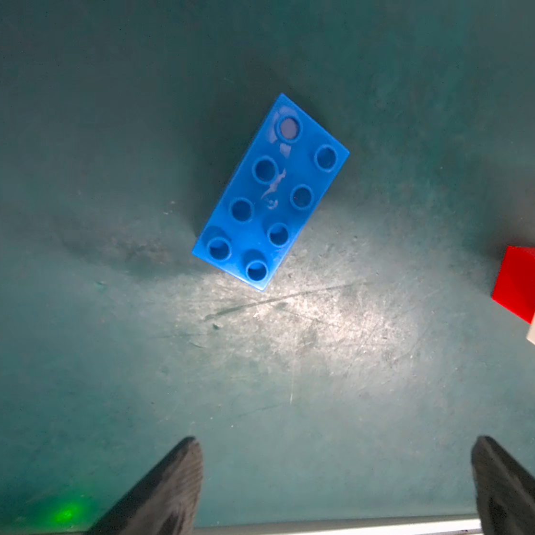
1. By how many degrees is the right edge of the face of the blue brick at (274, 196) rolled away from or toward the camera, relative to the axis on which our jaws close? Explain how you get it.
Normal (right, down, forward): (0.07, 0.33, -0.94)
Line between the fingertips: (0.98, -0.01, -0.21)
Result: 15 degrees away
